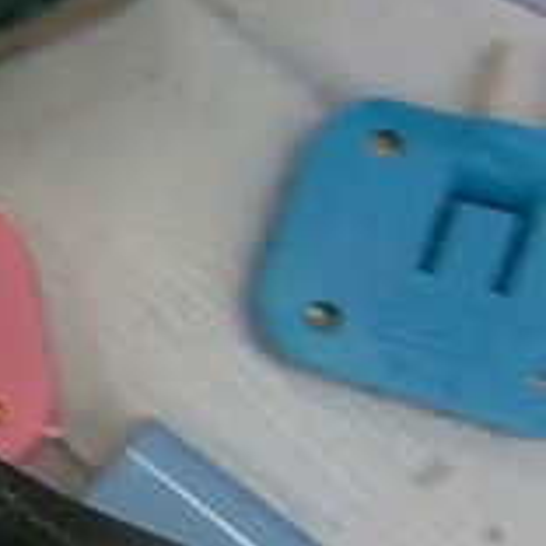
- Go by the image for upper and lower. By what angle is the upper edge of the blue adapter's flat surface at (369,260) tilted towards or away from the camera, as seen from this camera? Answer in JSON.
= {"direction": "away", "degrees": 4}
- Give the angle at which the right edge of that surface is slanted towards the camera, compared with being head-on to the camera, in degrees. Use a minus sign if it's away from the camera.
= -11
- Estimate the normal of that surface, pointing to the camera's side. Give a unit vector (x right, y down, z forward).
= [0.15, -0.06, -0.99]
